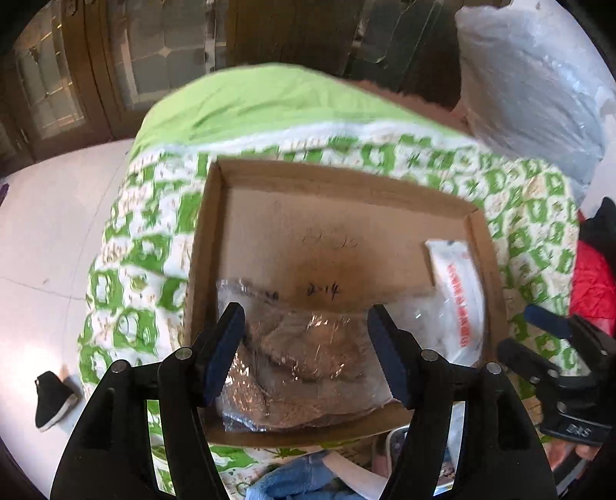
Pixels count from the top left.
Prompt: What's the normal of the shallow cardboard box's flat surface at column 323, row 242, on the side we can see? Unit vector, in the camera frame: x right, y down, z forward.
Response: x=0.20, y=-0.32, z=-0.93

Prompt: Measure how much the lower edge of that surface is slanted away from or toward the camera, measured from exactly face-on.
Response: 21° toward the camera

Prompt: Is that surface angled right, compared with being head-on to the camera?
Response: yes

